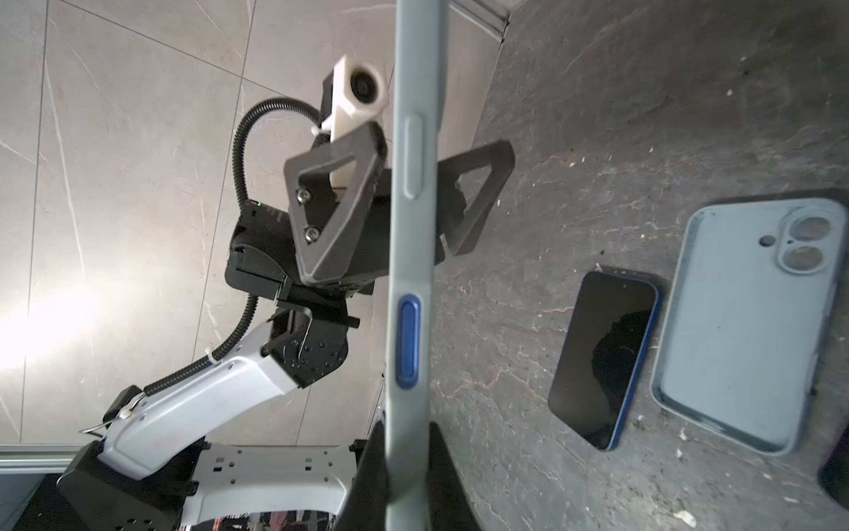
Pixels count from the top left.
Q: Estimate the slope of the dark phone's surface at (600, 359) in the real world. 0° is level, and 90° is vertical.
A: 1 deg
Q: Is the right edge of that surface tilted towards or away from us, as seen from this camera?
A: towards
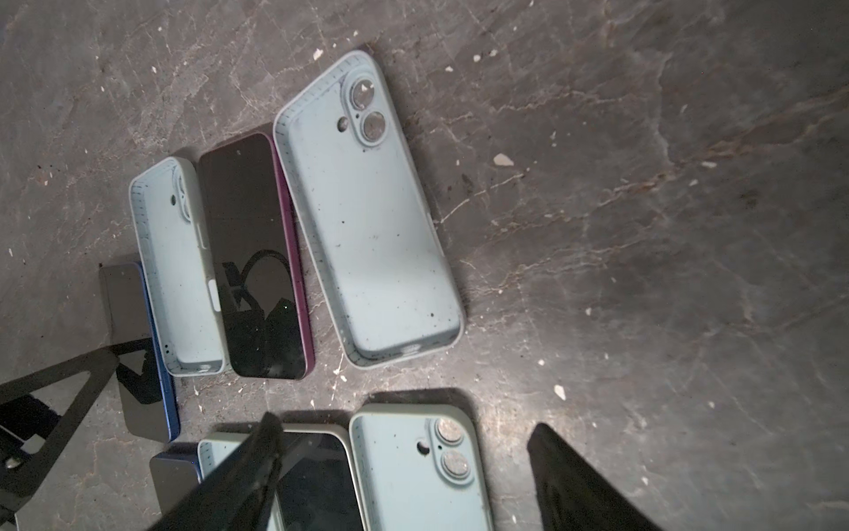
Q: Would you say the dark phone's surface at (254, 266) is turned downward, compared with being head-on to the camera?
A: yes
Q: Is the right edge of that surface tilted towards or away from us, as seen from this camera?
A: towards
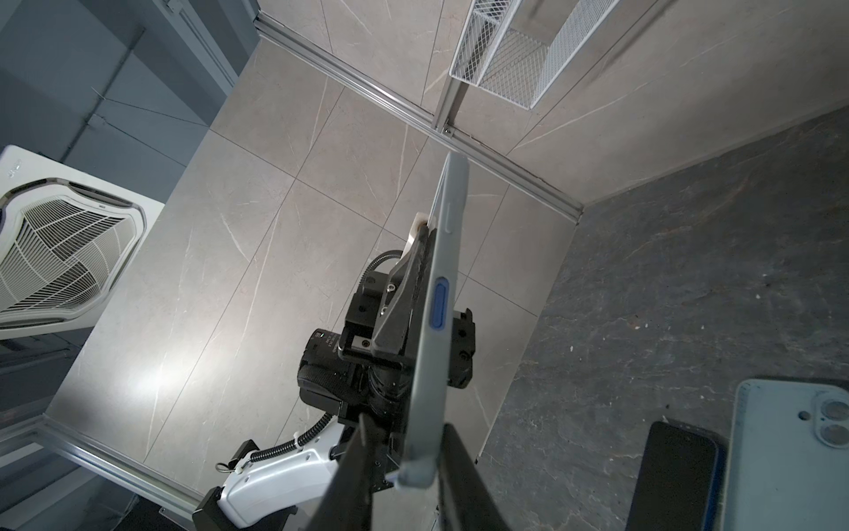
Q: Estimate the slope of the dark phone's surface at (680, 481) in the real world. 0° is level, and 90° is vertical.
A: 2 deg
